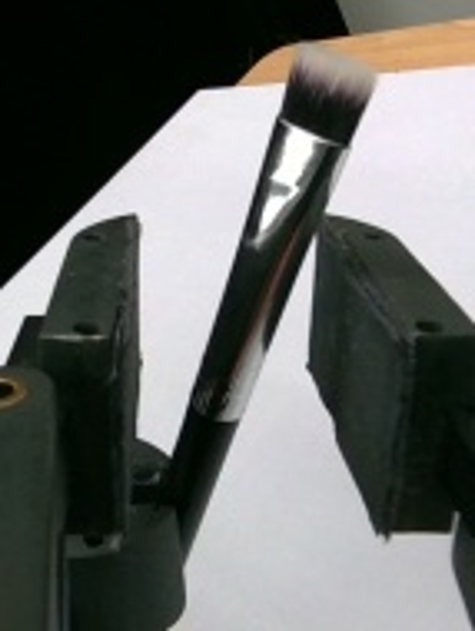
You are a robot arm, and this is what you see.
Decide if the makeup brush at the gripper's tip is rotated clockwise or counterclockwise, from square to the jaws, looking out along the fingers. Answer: clockwise
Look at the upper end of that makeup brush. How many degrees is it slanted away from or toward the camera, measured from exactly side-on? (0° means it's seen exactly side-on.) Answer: 33 degrees toward
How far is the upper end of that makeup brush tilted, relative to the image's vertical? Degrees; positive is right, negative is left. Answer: 20
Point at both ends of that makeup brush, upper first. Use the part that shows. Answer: [345, 53] and [164, 544]
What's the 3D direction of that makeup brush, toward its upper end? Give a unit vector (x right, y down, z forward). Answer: [0.29, -0.81, -0.51]
